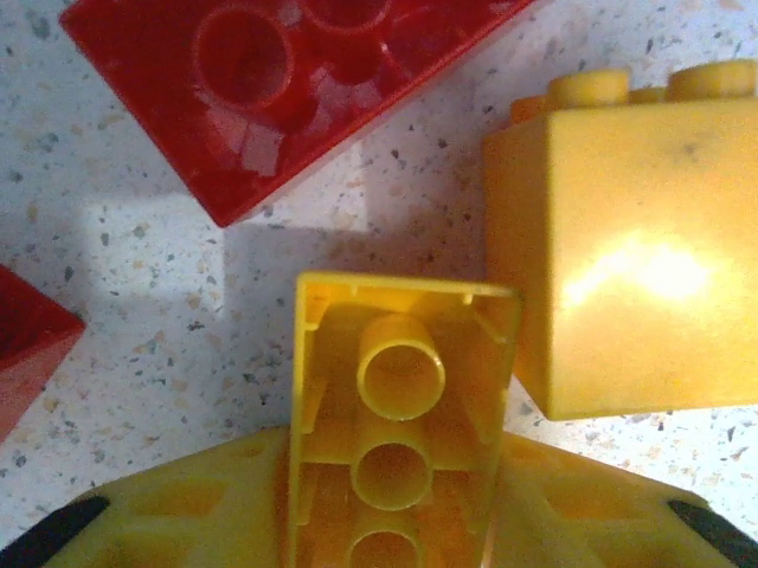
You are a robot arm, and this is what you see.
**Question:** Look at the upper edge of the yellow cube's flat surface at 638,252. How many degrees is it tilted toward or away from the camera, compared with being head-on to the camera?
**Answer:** 9° toward

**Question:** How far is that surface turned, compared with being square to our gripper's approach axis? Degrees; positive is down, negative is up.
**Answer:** -16

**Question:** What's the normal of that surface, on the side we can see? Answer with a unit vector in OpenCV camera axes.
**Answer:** x=0.00, y=0.20, z=-0.98

